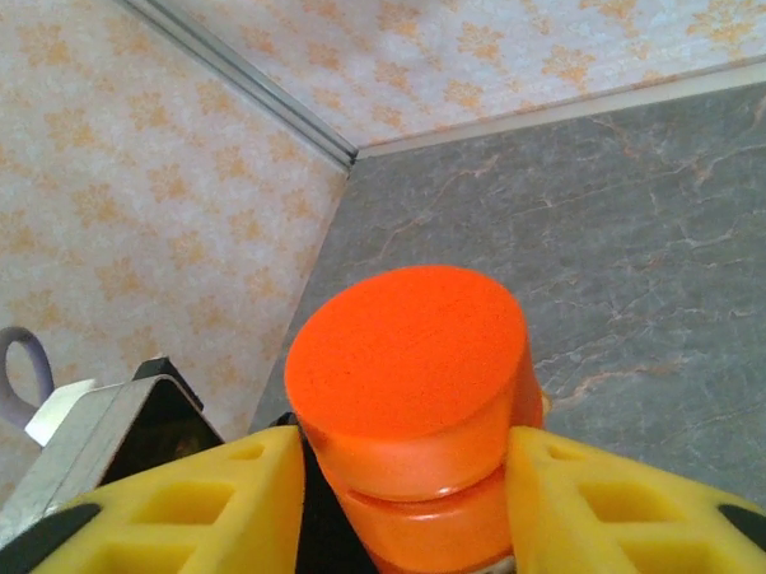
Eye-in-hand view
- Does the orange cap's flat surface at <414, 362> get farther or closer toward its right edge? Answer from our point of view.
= closer
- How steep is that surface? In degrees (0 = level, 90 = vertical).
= 35 degrees
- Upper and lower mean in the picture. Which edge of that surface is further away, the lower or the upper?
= the upper edge
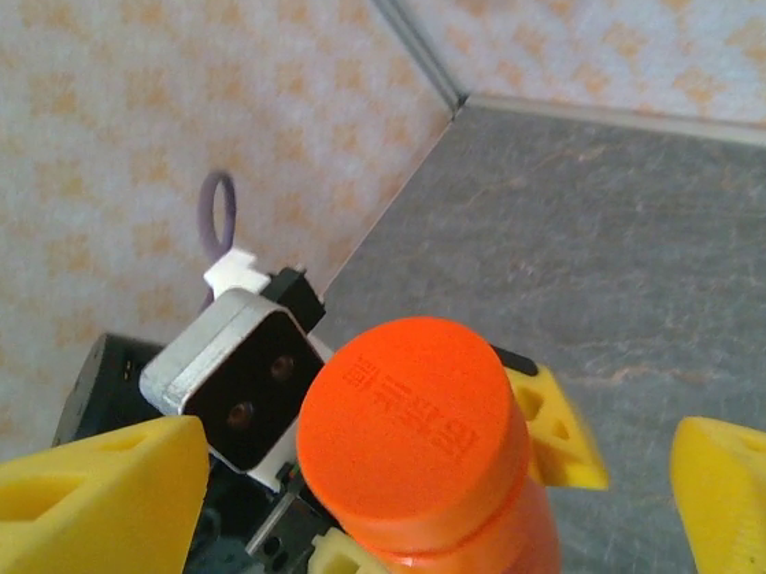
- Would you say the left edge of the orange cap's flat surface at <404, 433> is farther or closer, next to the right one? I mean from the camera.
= farther
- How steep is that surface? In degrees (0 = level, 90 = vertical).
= 23 degrees
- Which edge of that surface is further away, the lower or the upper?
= the upper edge
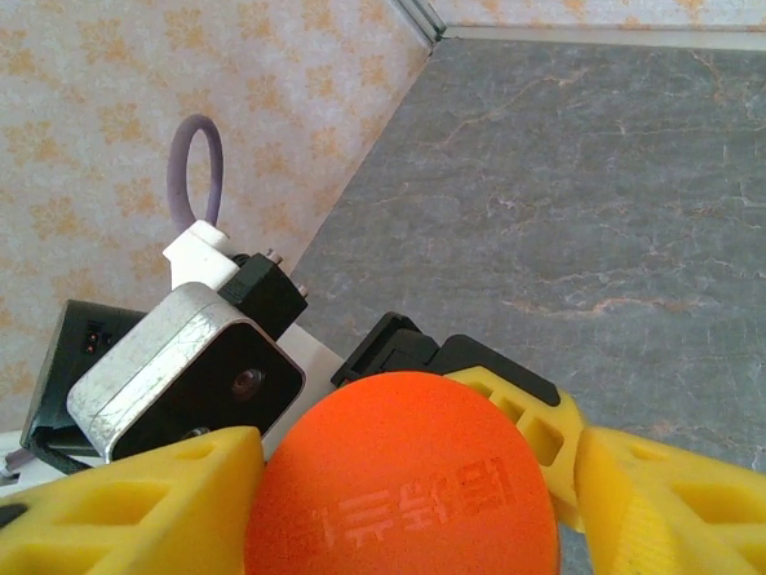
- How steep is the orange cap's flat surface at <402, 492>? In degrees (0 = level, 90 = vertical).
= 29 degrees
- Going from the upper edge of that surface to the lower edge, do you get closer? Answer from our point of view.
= yes
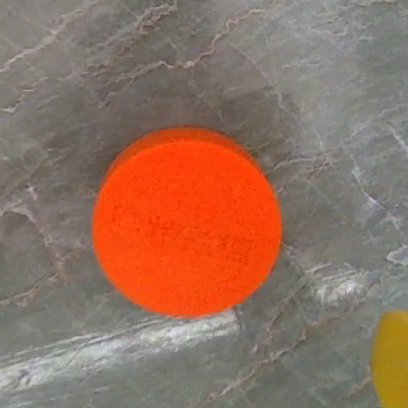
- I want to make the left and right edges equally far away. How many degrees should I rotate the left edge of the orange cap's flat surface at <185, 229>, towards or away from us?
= turn it 3 degrees away from us
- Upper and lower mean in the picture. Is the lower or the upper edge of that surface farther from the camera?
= the lower edge
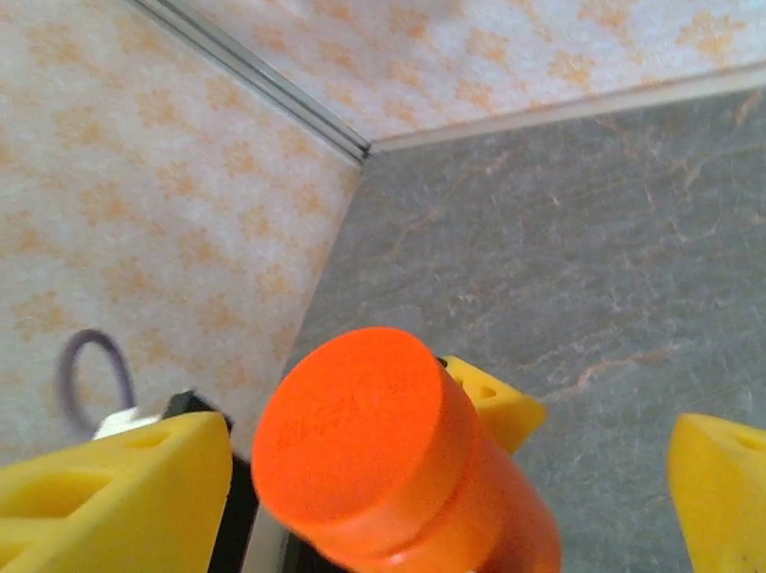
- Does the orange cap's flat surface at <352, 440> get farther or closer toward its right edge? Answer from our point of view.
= closer
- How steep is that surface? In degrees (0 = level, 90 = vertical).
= 26 degrees
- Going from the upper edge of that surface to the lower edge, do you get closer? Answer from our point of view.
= yes
